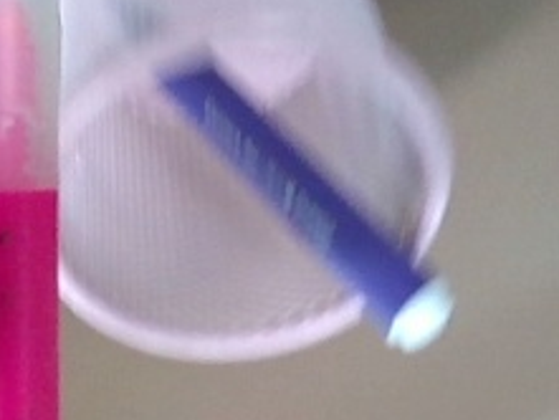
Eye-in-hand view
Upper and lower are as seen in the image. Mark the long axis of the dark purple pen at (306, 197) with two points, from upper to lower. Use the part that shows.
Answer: (173, 63) and (440, 333)
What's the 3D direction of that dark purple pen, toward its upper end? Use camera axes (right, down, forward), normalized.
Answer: x=-0.70, y=-0.72, z=0.07
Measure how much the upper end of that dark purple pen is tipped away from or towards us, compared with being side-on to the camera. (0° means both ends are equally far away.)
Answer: 4° away
